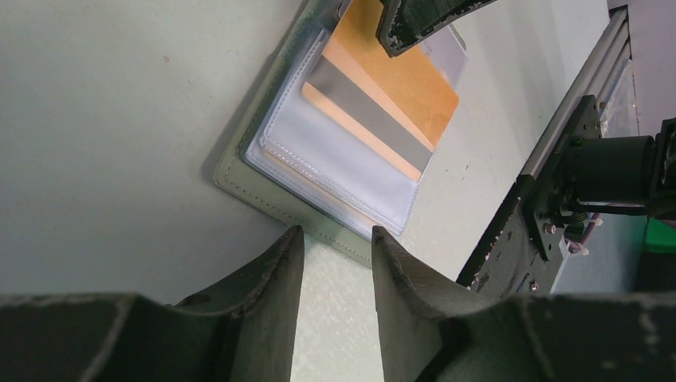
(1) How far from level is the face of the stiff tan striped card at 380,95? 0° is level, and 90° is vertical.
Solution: 8°
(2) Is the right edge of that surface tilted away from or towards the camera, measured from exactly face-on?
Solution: away from the camera
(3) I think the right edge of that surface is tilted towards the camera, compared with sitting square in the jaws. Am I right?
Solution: no
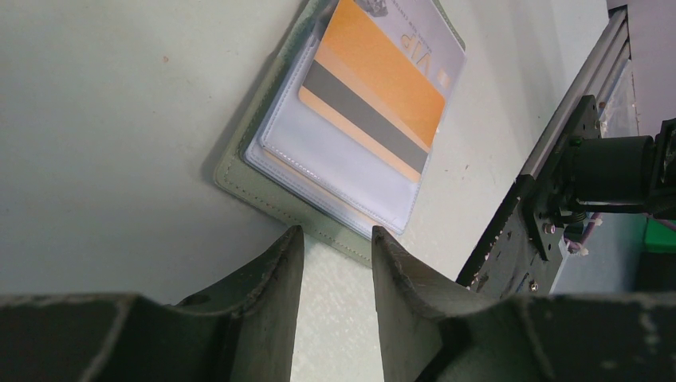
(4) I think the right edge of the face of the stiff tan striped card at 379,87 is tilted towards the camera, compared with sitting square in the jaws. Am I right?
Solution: no
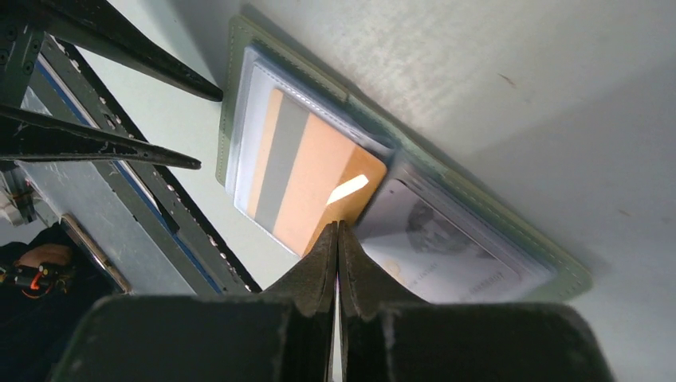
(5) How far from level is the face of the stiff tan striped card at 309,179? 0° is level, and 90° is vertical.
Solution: 2°
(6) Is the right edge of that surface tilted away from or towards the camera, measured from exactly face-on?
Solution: towards the camera
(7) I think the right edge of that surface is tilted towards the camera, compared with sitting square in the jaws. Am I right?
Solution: yes
